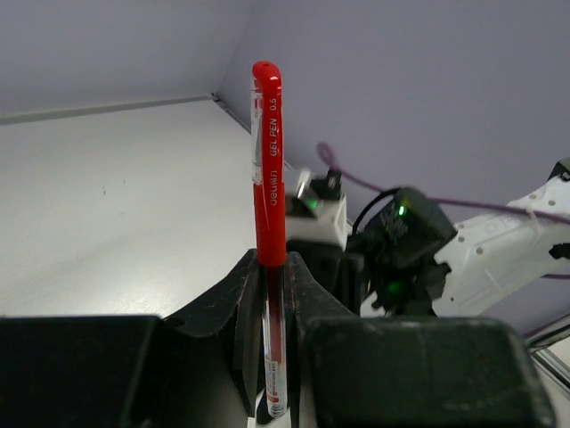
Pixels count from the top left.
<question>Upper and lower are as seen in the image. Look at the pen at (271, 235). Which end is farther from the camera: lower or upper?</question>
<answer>Lower</answer>
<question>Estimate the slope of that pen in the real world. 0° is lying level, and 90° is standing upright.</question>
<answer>57 degrees</answer>
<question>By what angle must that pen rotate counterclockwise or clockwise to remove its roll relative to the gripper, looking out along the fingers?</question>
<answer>0 degrees</answer>
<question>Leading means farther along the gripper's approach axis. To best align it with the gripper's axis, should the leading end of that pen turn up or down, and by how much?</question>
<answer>Turn it 66 degrees down</answer>
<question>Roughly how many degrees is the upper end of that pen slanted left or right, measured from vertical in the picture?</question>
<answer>2 degrees left</answer>
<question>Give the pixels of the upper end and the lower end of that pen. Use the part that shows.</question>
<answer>(265, 61) and (278, 416)</answer>
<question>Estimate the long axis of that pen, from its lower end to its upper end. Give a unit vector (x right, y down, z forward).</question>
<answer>x=-0.01, y=-0.90, z=-0.43</answer>
